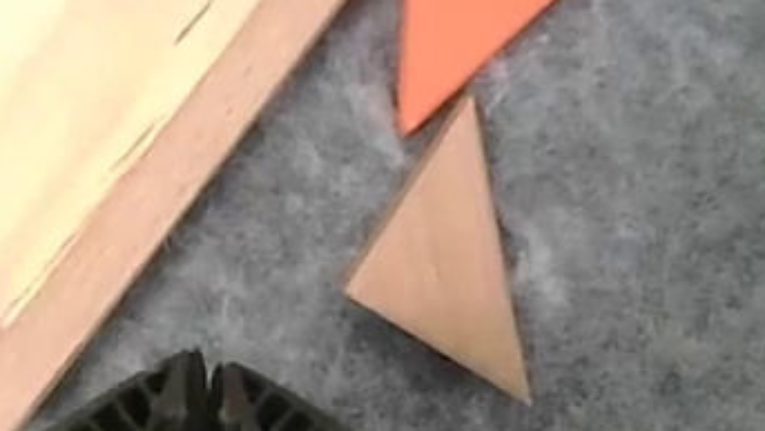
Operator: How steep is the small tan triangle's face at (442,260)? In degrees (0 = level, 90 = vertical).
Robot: 7 degrees.
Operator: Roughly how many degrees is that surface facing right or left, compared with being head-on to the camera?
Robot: 12 degrees right.
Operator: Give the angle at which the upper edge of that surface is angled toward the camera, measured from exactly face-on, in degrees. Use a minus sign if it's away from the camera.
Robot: 6
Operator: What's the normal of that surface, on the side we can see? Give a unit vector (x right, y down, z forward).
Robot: [0.15, 0.06, -0.99]
